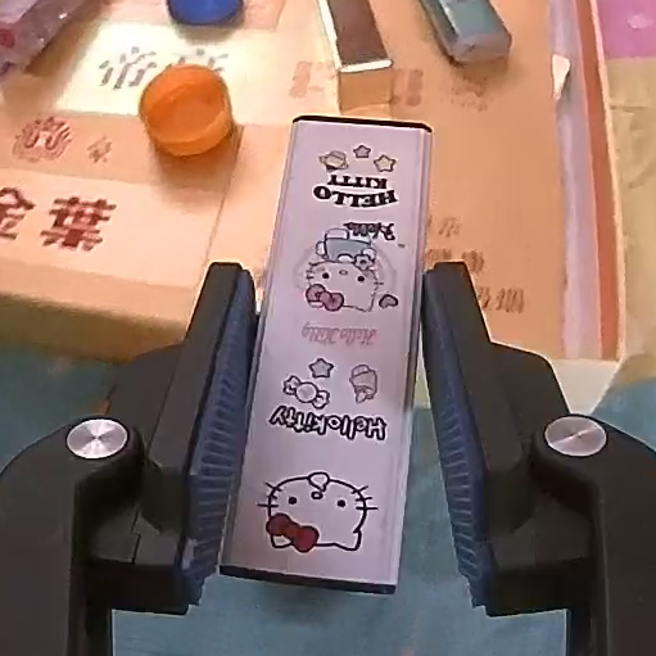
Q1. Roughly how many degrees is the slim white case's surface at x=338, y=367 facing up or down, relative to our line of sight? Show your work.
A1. Normal (right, down, forward): [-0.04, -0.32, -0.95]
Result: Up by 16 degrees.

